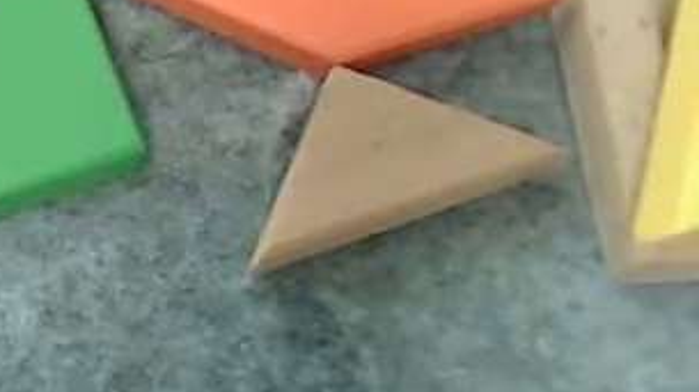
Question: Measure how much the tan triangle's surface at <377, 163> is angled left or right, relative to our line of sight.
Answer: right by 17 degrees

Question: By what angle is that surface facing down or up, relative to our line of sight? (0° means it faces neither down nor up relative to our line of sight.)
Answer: up by 19 degrees

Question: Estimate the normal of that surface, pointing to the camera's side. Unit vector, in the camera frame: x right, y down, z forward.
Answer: (0.26, -0.29, -0.92)

